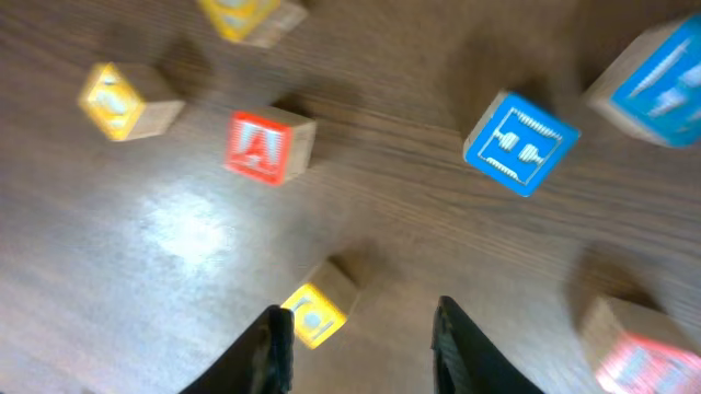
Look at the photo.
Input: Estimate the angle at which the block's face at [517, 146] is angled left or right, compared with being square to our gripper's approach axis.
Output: 18 degrees left.
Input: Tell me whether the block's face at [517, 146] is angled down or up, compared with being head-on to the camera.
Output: Down.
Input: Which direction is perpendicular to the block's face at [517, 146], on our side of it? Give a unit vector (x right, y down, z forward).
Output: x=-0.30, y=0.29, z=-0.91
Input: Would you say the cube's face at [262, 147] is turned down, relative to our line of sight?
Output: Yes.
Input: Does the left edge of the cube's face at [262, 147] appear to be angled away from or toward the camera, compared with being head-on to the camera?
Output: Away from the camera.
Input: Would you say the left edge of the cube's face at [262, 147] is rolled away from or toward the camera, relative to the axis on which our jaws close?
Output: Away from the camera.
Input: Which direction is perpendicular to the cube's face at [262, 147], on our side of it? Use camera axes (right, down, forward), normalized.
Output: x=-0.31, y=0.31, z=-0.90
